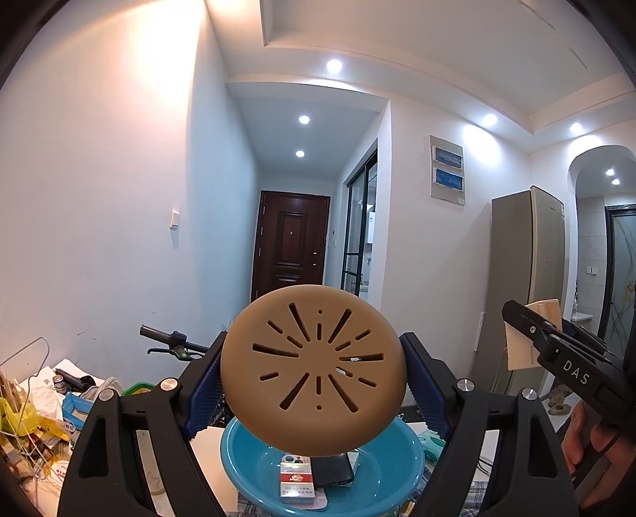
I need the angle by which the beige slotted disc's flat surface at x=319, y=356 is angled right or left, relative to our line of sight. 7 degrees right
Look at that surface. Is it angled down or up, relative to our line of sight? up
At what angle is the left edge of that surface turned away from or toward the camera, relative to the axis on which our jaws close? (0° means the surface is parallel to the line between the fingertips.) 6 degrees toward
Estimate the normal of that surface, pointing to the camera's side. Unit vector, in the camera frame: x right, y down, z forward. x=0.11, y=-0.70, z=-0.71
